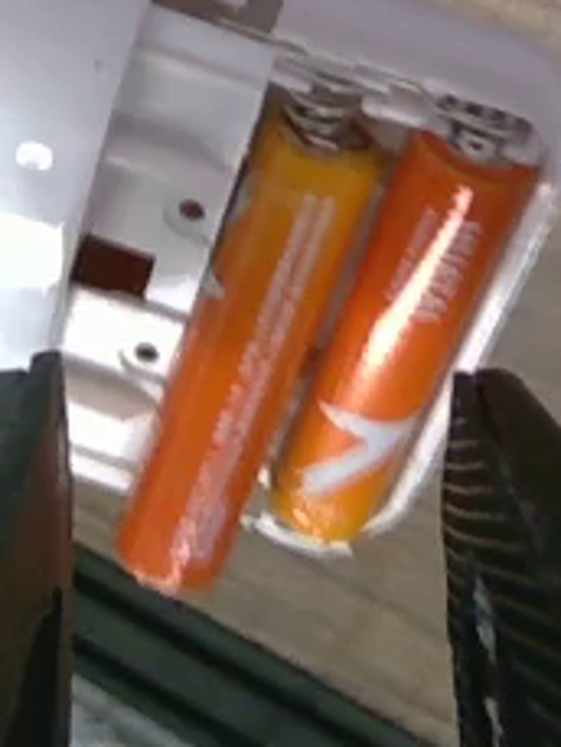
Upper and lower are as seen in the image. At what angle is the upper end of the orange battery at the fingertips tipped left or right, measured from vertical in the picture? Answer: 21 degrees right
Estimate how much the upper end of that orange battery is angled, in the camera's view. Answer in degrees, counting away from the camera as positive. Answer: -32
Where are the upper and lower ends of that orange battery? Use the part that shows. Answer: (343, 90) and (152, 587)
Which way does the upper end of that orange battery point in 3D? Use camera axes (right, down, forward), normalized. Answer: [0.32, -0.79, -0.53]
